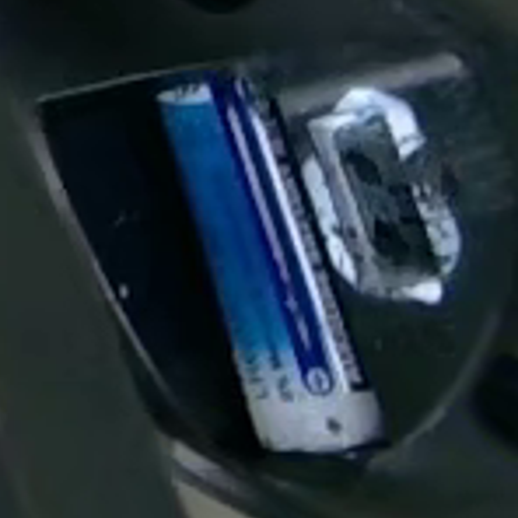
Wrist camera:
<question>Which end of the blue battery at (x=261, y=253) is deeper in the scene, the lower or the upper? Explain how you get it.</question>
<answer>Ends: lower (x=327, y=451); upper (x=202, y=76)
Axis, upper to lower (right, down, forward): [0.22, 0.96, 0.16]
Result: Lower</answer>
